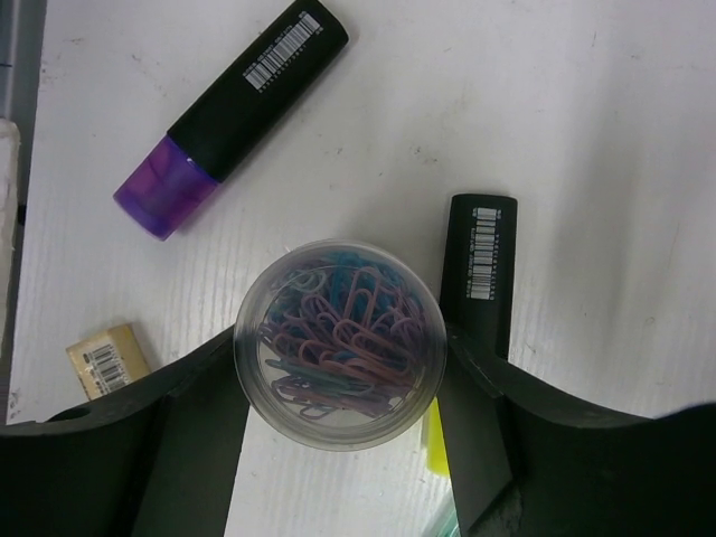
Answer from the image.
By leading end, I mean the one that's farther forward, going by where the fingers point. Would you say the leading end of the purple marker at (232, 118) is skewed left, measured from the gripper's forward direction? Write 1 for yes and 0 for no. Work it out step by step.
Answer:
Ends: upper (329, 11); lower (138, 223)
Axis, lower to upper (right, down, forward): (0.69, -0.73, -0.06)
Fingers: (0.00, -0.76, 0.65)
Result: 0
